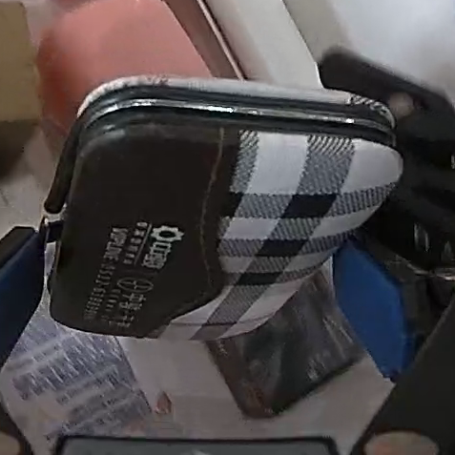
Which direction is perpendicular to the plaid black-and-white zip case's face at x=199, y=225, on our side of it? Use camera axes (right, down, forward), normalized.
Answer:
(0.06, 0.76, -0.65)
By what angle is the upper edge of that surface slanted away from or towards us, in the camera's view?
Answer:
towards by 49 degrees
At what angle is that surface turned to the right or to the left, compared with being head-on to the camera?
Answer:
right by 3 degrees
